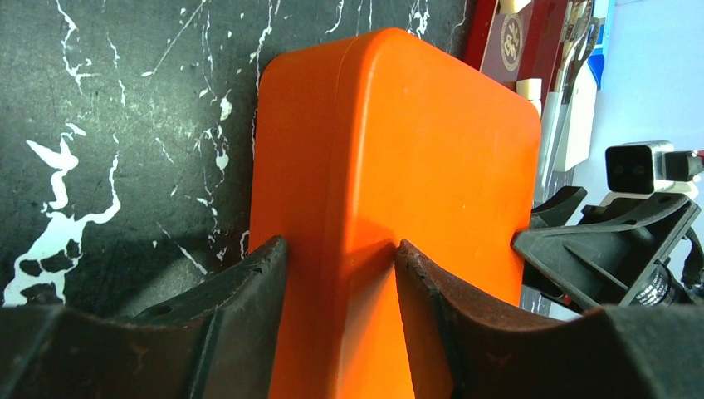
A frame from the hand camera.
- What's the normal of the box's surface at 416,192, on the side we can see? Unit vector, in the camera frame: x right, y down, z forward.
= x=0.71, y=0.12, z=-0.69
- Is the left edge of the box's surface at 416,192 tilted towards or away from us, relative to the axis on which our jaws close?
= Towards.
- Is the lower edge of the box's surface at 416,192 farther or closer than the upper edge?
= Farther.
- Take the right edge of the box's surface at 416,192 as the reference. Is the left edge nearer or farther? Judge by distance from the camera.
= Nearer.
